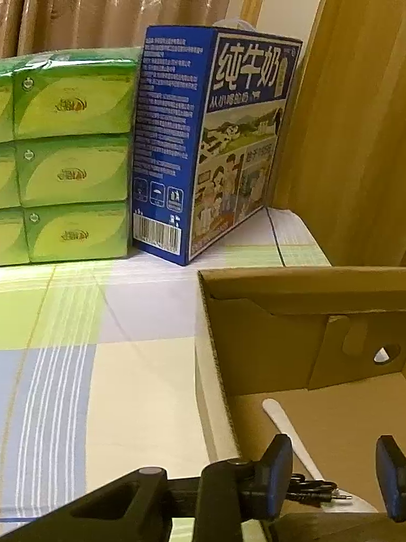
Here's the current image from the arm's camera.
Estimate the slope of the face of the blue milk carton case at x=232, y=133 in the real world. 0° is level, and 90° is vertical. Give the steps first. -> Normal (right, down, forward): [0.84, 0.34, -0.43]
Up: [0.05, -0.82, -0.56]
Result: 90°
